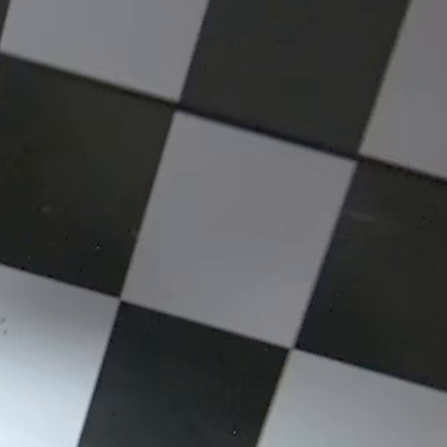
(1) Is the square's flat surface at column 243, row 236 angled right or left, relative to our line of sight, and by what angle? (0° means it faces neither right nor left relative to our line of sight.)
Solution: 16° right
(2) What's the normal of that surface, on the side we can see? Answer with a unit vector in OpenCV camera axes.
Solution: (0.25, 0.12, -0.96)
